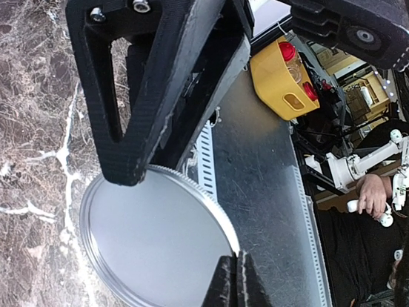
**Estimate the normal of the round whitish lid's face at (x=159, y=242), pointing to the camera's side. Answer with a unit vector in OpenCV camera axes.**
x=-0.37, y=0.11, z=-0.92

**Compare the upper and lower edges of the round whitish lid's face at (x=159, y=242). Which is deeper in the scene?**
lower

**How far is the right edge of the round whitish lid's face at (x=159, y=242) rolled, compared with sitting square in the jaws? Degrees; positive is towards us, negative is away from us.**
15

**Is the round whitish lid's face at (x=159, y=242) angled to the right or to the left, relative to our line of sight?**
left

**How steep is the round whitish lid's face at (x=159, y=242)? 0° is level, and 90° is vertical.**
74 degrees

